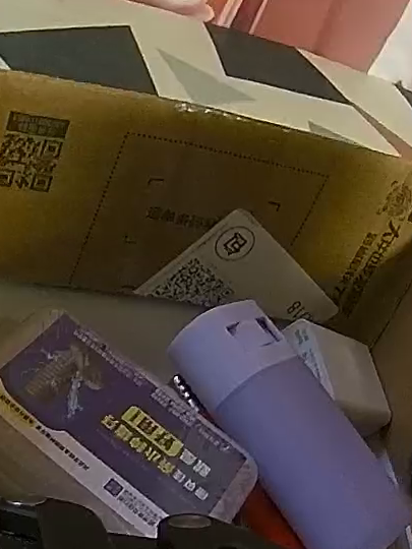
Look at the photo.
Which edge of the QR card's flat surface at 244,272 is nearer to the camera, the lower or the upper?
The upper edge.
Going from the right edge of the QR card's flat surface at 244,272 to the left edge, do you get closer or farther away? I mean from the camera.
Closer.
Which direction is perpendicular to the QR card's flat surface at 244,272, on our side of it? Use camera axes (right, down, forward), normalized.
x=0.26, y=0.64, z=-0.72
